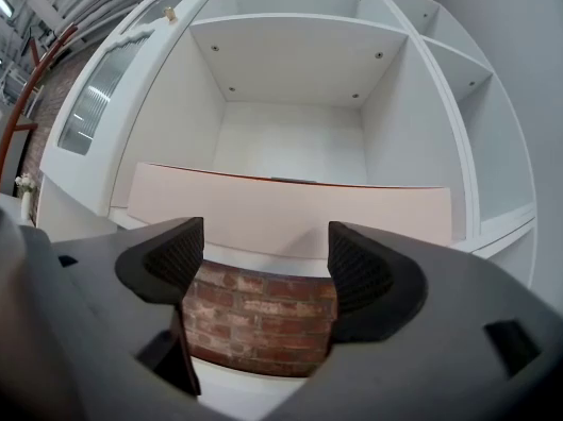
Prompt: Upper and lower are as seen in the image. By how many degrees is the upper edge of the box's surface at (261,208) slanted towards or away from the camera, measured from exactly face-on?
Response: Towards by 2 degrees.

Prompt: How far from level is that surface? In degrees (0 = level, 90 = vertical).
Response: 89 degrees.

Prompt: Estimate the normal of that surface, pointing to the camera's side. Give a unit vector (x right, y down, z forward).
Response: (0.00, 0.05, -1.00)

